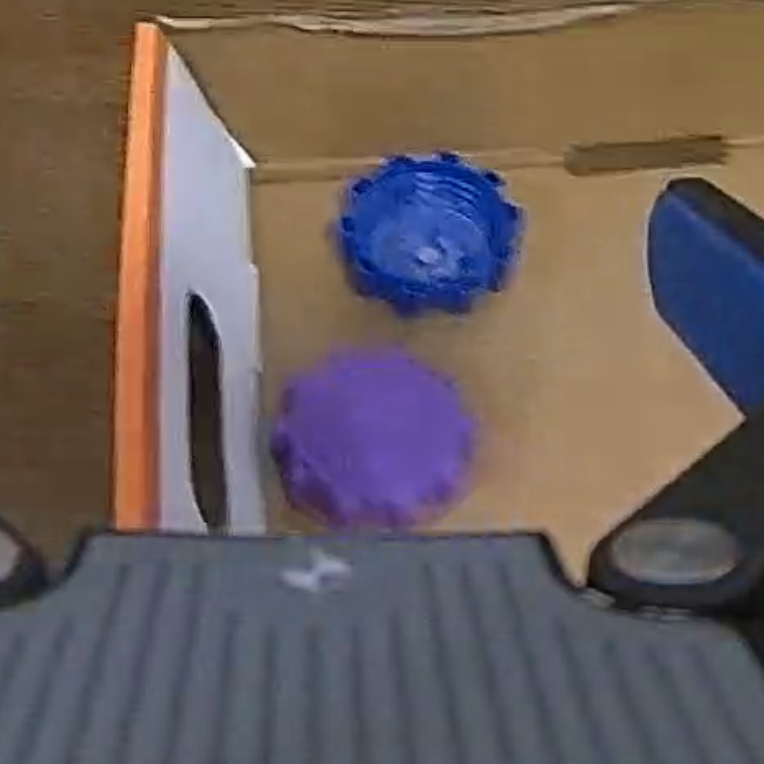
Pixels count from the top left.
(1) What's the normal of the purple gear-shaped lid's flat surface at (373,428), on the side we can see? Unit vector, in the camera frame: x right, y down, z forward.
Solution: [0.03, -0.50, -0.87]
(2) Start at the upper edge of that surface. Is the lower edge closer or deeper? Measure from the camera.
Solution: closer
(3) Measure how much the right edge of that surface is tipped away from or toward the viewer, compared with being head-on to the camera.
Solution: away from the viewer by 2°
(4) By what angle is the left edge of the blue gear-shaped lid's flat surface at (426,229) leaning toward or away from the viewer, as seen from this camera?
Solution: toward the viewer by 8°
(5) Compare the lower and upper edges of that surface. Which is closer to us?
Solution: the lower edge
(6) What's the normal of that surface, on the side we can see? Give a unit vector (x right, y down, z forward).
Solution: [0.09, -0.43, -0.90]
